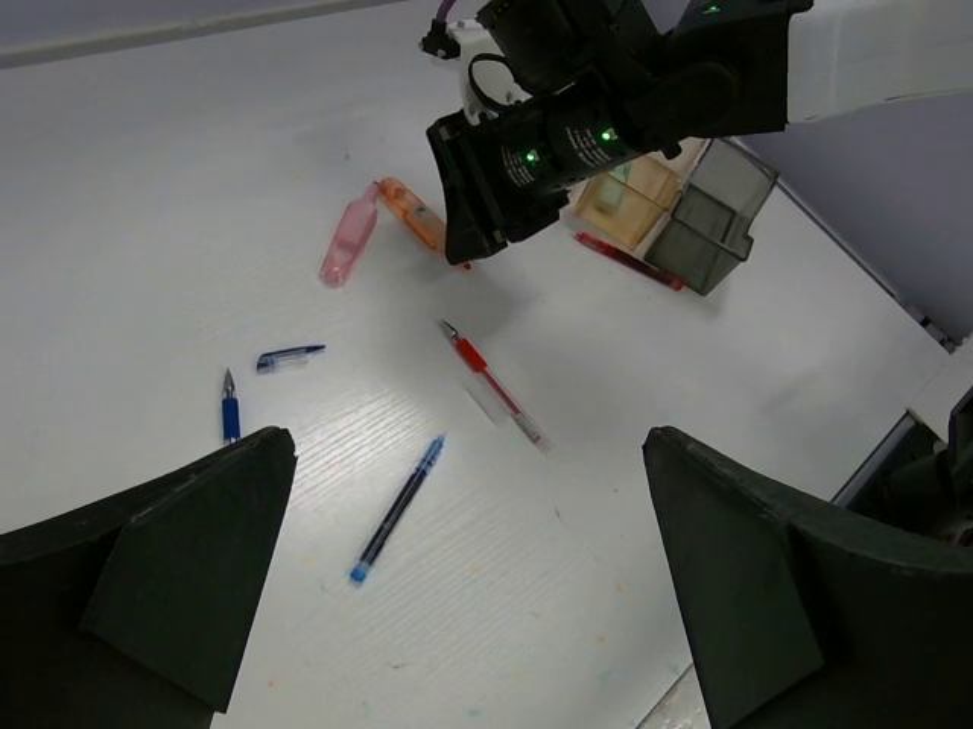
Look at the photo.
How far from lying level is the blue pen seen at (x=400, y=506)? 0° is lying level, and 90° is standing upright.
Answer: 1°
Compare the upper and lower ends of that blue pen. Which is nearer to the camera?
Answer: The lower end
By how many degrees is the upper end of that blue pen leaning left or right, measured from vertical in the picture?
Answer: 32° right
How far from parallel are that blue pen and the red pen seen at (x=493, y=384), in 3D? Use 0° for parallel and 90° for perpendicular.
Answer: 69°
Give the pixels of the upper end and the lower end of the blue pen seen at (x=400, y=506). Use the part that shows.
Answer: (x=443, y=436) and (x=353, y=581)
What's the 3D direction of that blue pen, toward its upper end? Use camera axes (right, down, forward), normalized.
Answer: x=0.44, y=-0.71, z=0.55
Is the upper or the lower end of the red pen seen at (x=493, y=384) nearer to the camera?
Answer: The lower end
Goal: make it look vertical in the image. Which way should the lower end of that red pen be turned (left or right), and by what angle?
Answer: Turn it 39° left
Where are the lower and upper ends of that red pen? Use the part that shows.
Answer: (x=546, y=449) and (x=441, y=319)
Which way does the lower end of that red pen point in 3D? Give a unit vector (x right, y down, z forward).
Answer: x=0.62, y=0.76, z=-0.17
